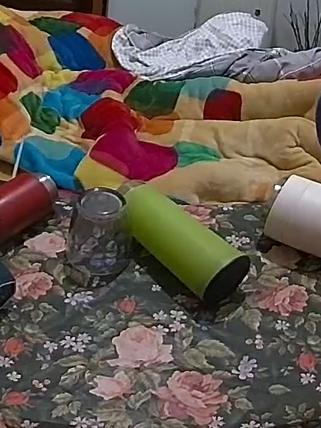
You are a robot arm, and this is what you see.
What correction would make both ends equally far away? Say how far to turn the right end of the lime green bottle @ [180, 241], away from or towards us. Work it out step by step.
Ends: right [235, 290]; left [126, 188]
Axis, left to right (right, down, forward): [0.58, 0.59, -0.56]
Result: turn it 31° away from us
